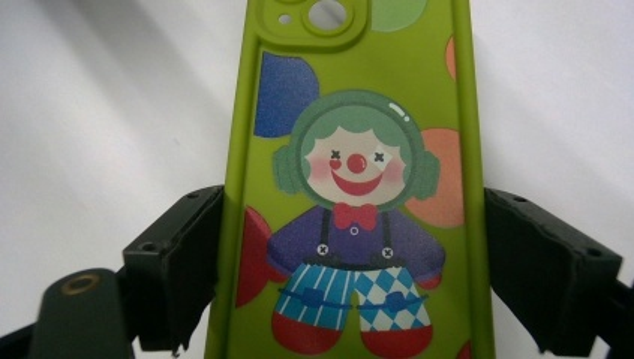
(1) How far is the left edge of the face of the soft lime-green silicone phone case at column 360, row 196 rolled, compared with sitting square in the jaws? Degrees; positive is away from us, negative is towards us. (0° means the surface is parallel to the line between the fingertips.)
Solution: 1
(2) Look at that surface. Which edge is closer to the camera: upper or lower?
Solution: the lower edge
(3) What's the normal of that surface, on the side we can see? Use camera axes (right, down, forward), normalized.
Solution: [-0.02, -0.24, -0.97]
